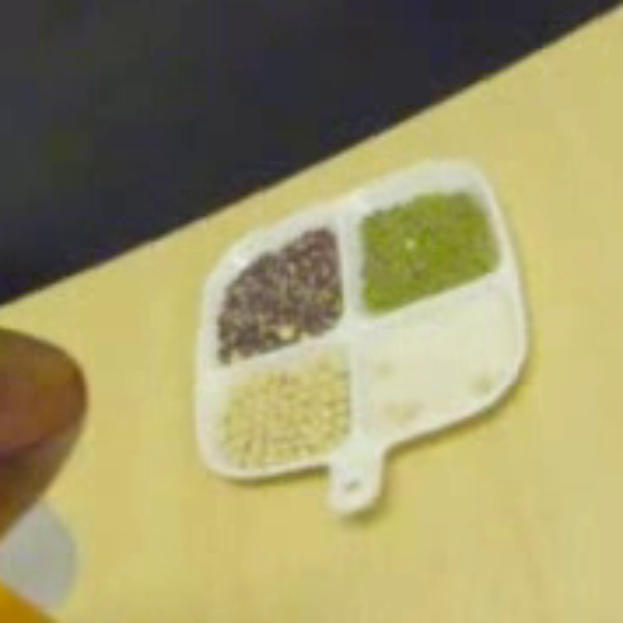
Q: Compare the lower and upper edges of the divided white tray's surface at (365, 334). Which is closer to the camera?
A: Lower
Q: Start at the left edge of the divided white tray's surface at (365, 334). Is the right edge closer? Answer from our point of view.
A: Yes
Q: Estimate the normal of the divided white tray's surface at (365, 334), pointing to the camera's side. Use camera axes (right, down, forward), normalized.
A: [-0.44, -0.56, -0.70]
